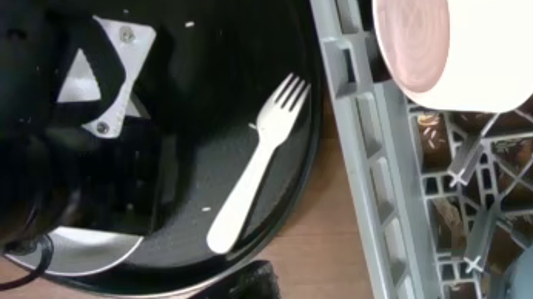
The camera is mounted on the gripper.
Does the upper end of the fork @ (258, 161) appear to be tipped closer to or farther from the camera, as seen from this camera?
Closer
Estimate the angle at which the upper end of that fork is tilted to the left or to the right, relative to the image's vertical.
25° right
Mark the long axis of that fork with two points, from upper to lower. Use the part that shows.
(298, 77) and (215, 252)
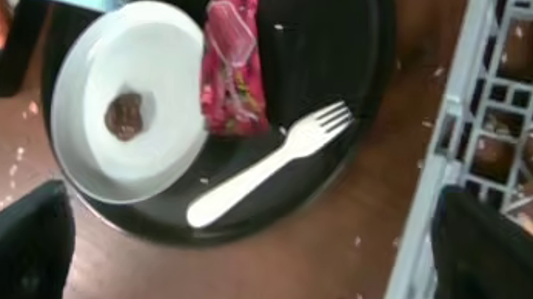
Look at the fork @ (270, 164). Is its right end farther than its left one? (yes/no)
No
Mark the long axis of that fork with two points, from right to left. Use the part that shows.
(348, 108) and (188, 222)
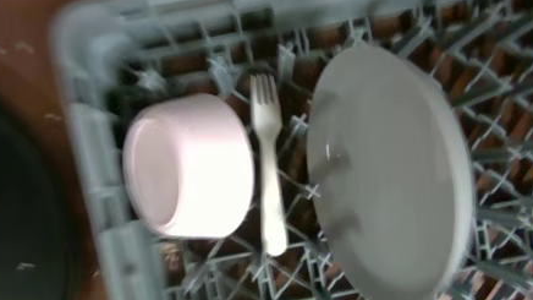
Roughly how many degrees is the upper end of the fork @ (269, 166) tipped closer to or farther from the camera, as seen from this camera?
3° farther
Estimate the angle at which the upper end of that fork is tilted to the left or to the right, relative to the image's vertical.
4° left
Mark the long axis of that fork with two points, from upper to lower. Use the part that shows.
(263, 74) and (275, 255)
